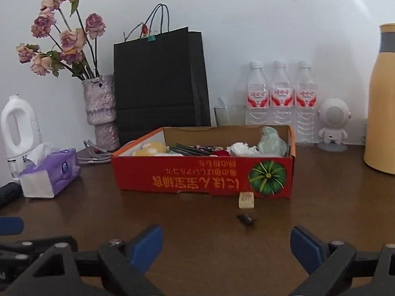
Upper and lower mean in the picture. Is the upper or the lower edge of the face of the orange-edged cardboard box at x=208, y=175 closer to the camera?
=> The upper edge.
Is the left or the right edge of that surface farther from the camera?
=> The left edge.
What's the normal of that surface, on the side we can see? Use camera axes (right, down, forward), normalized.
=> [-0.32, 0.34, -0.89]
